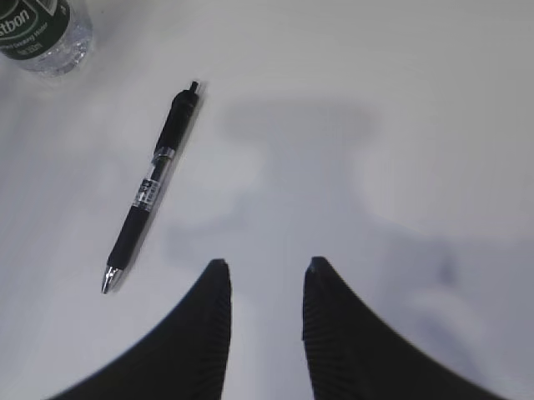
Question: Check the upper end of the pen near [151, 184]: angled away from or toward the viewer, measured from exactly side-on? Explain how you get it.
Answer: Ends: upper [194, 81]; lower [105, 294]
Axis, lower to upper (right, down, forward): [0.31, -0.93, 0.21]
Result: Away

